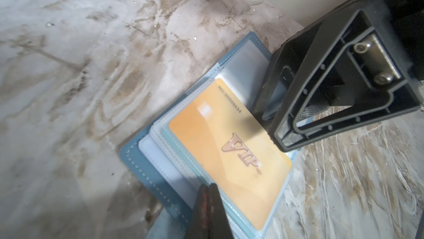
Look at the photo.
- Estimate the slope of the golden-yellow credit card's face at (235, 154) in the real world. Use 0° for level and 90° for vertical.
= 3 degrees
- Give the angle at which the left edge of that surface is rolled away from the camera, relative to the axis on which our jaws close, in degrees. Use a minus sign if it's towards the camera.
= -21
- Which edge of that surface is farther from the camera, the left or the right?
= right
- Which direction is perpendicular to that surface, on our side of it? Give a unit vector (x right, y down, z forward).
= [0.39, -0.25, -0.89]
